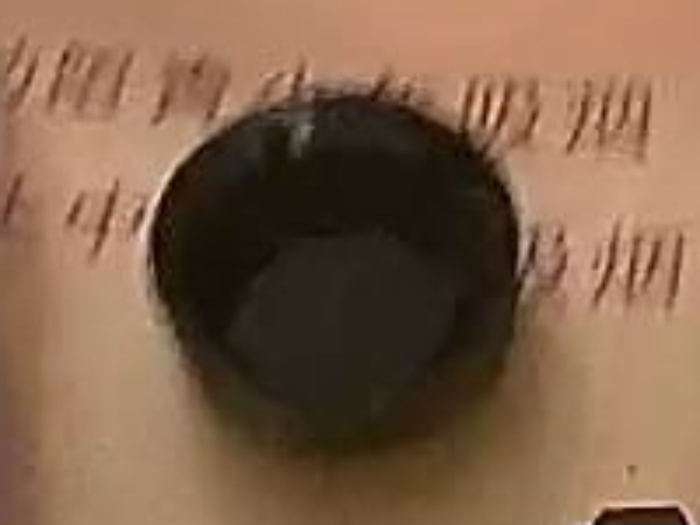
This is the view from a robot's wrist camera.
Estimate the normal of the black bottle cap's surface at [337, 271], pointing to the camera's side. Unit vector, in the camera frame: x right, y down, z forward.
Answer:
(-0.14, -0.42, -0.90)
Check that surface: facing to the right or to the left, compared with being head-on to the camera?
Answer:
left
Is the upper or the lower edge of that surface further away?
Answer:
upper
